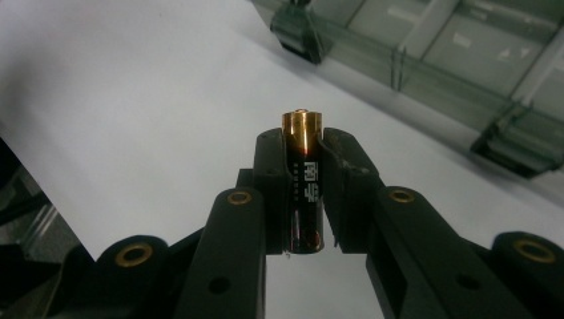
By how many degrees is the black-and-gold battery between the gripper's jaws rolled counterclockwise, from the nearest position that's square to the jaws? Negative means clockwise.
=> 3
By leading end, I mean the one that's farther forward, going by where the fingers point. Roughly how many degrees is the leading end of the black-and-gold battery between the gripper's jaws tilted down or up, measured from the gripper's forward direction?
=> 70° up
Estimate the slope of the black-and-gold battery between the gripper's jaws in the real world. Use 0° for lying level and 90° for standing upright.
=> 10°
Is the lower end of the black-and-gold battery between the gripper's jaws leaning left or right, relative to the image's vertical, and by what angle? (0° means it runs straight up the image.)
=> 3° right
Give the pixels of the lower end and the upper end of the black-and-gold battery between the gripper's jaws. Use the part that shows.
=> (308, 253) and (302, 109)
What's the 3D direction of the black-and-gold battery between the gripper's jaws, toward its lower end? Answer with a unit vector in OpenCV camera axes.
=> x=0.05, y=1.00, z=-0.04
